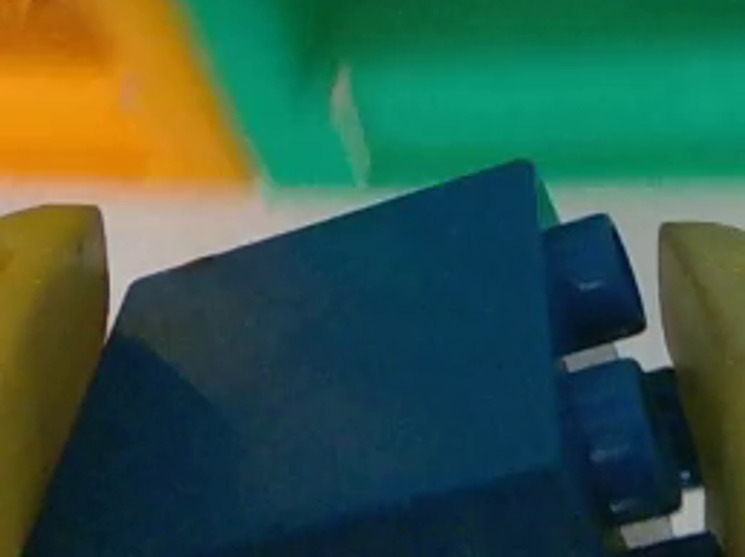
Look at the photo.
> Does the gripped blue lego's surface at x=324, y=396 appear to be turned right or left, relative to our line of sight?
Left
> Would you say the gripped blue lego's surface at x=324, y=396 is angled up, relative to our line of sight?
Yes
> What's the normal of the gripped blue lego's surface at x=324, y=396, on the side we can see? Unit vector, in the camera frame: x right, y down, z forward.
x=-0.37, y=-0.73, z=-0.57
